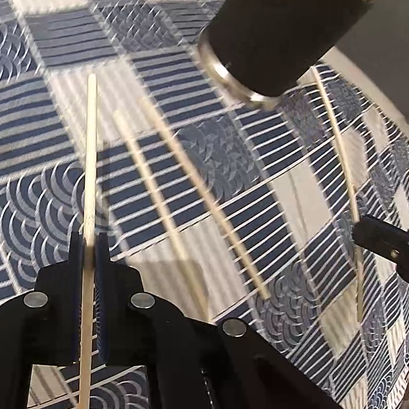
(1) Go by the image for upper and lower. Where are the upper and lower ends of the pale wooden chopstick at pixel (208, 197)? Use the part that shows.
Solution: (140, 99) and (267, 299)
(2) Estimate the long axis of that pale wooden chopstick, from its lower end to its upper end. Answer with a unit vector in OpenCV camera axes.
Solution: x=-0.55, y=-0.83, z=-0.09
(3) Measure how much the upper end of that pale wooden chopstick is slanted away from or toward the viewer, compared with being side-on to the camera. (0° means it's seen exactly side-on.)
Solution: 5 degrees toward the viewer
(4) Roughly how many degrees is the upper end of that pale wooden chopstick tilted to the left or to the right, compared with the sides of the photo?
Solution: 32 degrees to the left
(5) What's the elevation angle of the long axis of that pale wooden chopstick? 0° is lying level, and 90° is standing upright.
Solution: 0 degrees
